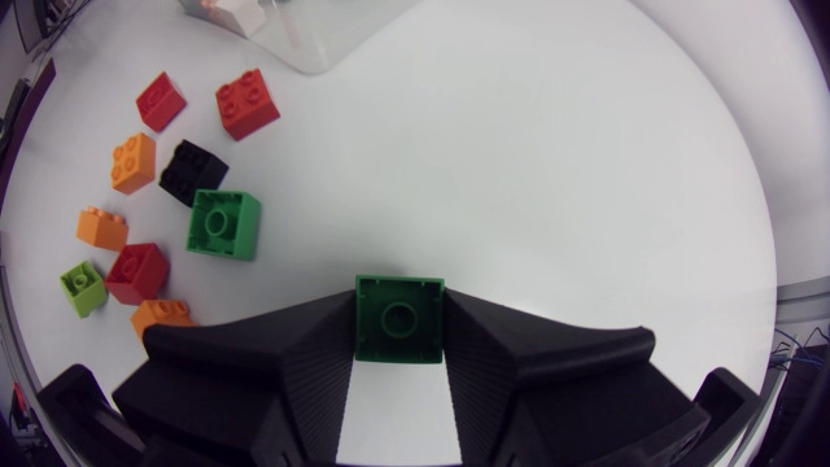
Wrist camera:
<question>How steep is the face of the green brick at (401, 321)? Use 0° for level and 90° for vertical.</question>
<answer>5°.</answer>
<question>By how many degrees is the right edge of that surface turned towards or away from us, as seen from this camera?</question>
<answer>0°.</answer>
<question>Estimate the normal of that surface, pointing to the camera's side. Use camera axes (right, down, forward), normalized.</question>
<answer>[0.05, -0.10, -0.99]</answer>
